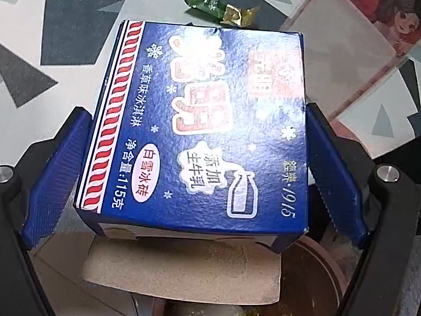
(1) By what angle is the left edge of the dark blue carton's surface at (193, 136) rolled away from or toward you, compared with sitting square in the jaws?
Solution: away by 4°
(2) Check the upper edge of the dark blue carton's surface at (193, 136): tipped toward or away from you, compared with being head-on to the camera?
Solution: away
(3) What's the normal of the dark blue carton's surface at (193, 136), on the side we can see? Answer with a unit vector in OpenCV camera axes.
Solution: (-0.01, -0.35, -0.94)
